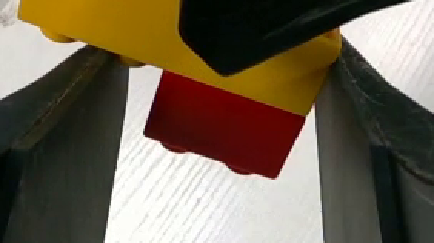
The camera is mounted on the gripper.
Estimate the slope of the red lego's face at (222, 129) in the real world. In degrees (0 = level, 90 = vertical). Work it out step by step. Normal (right, down, forward): x=-0.15, y=0.57, z=-0.81
Up: x=-0.18, y=-0.15, z=-0.97
Result: 43°
